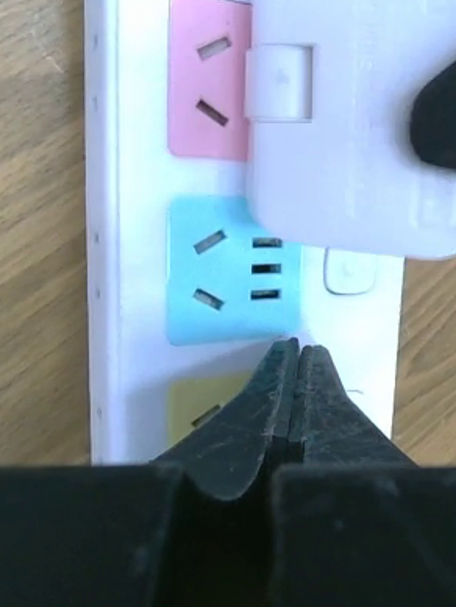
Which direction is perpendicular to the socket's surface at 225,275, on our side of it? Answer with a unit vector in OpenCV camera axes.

[0.34, 0.21, -0.92]

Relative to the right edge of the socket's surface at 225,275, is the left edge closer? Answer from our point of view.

yes

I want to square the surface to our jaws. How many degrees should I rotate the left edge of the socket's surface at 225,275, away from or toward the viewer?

turn it away from the viewer by 29°

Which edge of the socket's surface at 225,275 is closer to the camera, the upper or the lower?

upper

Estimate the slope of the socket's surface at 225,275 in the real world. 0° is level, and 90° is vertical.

2°

